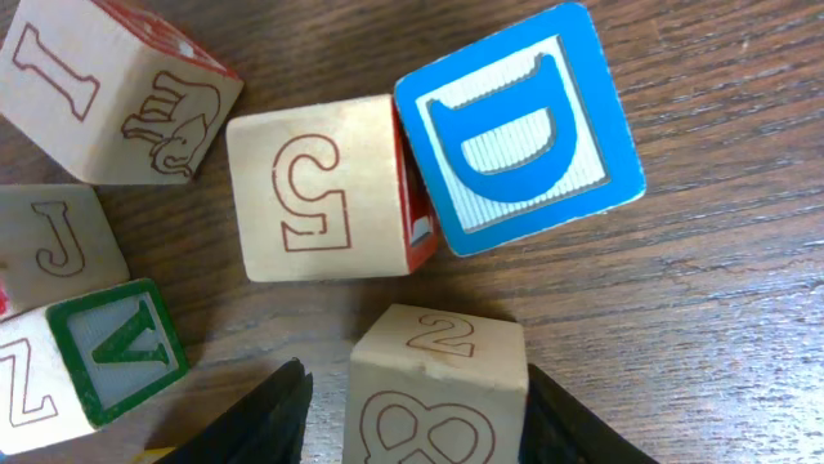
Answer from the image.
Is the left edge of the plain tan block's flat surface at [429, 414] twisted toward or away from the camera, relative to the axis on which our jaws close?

Away

